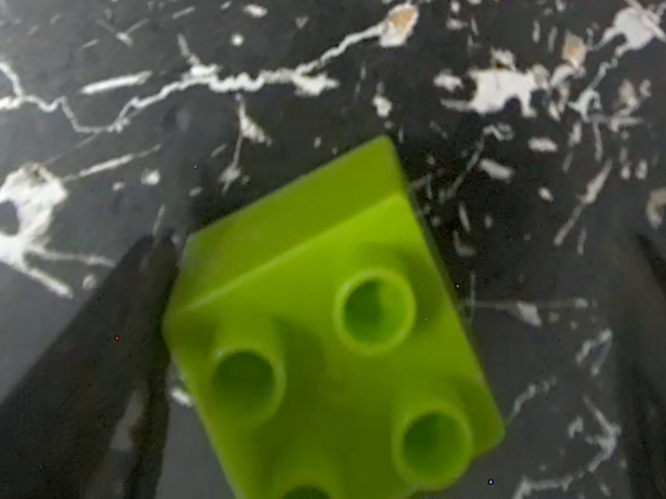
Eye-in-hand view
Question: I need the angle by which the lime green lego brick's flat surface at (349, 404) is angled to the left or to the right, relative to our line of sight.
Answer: right by 5°

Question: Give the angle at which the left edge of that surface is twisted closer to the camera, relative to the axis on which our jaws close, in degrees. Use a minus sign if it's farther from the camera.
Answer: 7

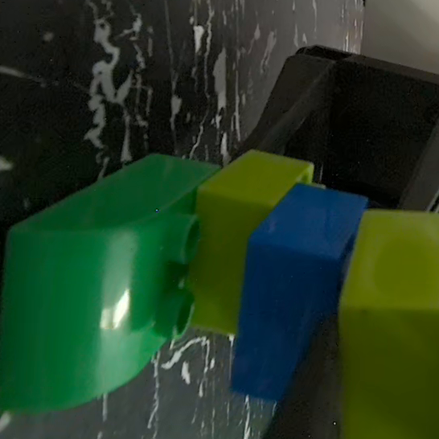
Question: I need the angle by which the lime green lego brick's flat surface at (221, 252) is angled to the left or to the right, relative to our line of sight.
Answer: left by 28°

